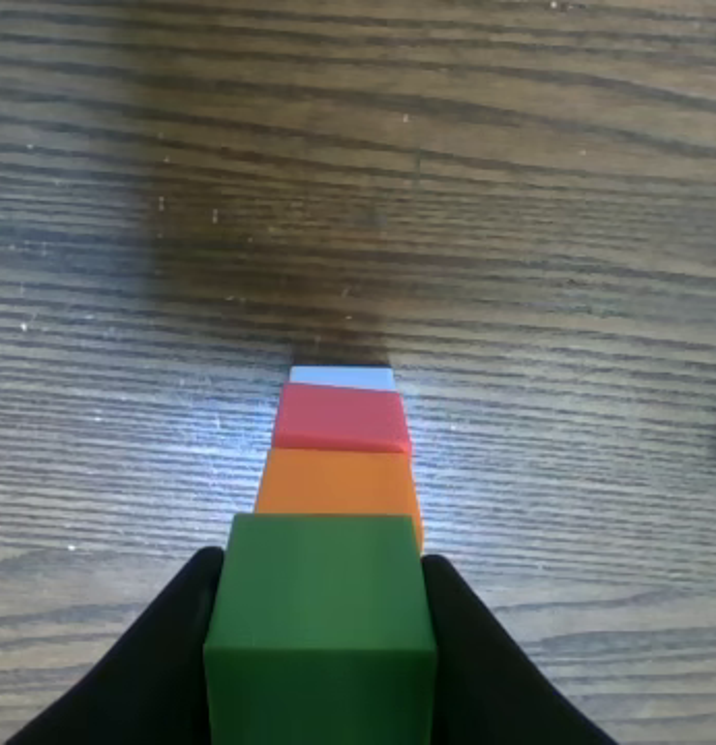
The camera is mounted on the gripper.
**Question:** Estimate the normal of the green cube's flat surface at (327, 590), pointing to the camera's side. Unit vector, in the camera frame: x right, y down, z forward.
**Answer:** (0.04, -0.91, -0.41)

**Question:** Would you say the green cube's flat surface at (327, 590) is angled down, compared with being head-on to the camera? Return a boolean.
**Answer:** false

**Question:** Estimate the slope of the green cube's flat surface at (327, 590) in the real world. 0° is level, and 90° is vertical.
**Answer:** 84 degrees

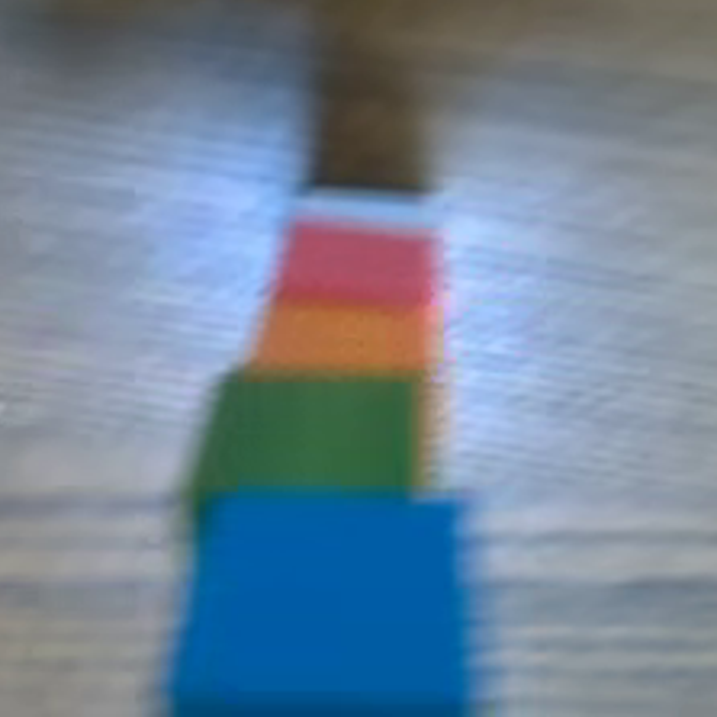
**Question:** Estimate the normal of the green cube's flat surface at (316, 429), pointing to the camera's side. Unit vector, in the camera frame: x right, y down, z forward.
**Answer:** (0.02, -0.87, -0.50)

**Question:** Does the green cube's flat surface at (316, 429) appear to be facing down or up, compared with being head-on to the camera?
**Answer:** up

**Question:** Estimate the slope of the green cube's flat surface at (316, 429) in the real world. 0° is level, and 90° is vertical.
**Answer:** 86 degrees

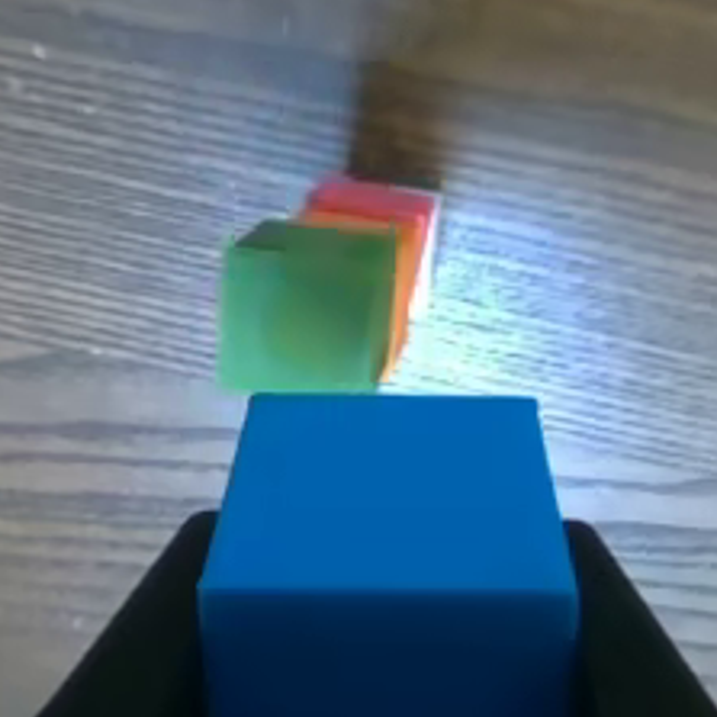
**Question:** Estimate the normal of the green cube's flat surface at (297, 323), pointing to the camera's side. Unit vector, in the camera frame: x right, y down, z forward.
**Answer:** (-0.15, 0.19, -0.97)

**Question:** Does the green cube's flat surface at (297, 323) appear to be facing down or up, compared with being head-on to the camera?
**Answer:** down

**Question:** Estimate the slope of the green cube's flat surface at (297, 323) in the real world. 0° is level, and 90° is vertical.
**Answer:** 5 degrees

